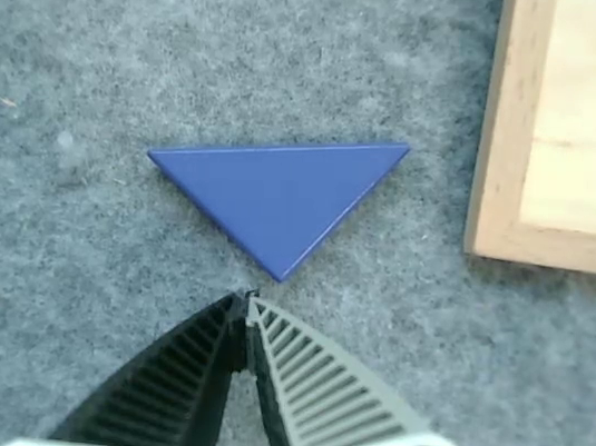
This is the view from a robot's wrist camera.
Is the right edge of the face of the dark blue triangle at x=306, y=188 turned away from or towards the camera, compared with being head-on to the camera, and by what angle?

8° away from the camera

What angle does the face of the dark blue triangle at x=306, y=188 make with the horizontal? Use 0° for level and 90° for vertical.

8°

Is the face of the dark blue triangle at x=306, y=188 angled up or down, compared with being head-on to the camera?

Up

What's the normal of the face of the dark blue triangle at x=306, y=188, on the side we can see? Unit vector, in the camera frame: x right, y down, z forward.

[0.11, -0.15, -0.98]

